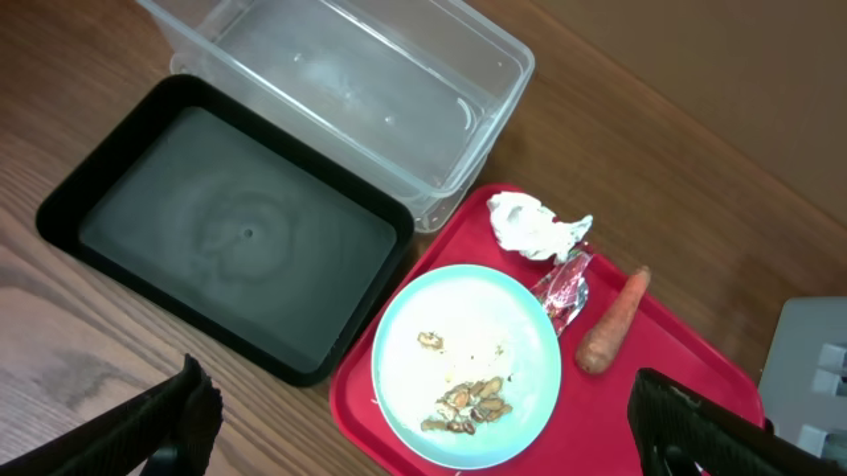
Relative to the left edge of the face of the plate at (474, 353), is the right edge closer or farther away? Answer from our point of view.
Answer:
farther away
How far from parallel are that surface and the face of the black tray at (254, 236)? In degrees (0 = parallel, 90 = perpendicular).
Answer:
1 degree
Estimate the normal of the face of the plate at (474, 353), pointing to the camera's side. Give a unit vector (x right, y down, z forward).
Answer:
(0.19, -0.24, -0.95)
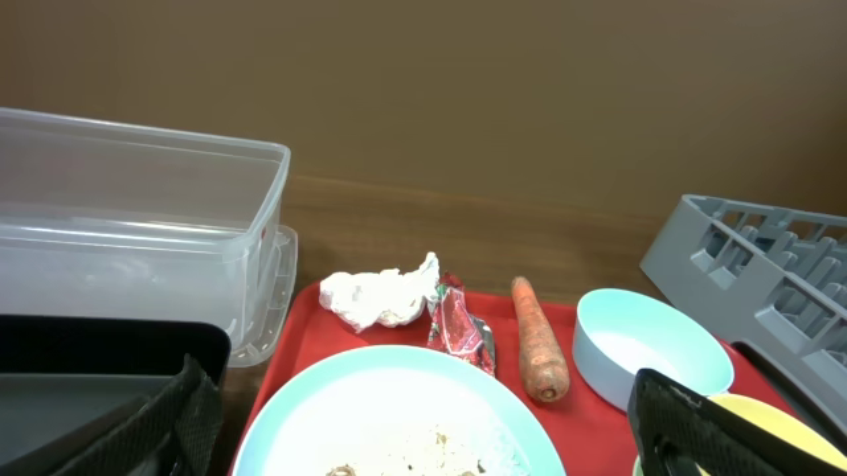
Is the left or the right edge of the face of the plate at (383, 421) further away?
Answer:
right
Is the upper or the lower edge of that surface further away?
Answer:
upper
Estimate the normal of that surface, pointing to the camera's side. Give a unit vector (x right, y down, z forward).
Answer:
(0.18, -0.83, -0.53)
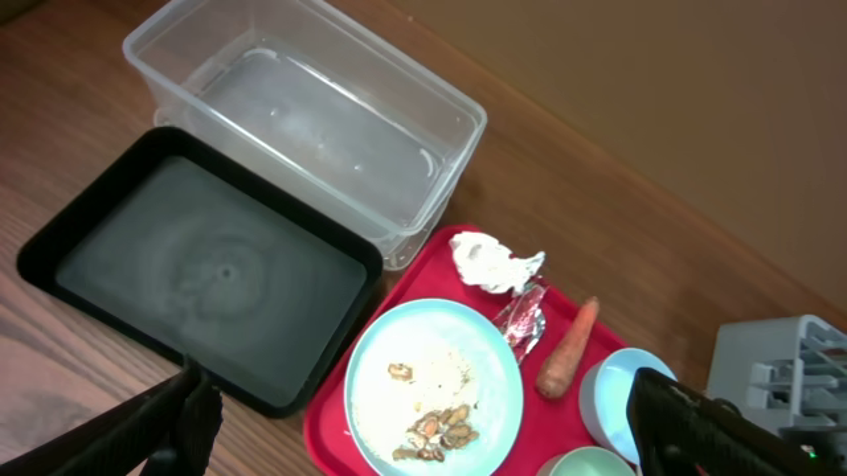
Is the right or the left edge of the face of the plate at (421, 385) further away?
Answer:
right
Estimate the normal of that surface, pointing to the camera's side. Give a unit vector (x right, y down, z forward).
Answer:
(0.27, -0.35, -0.90)
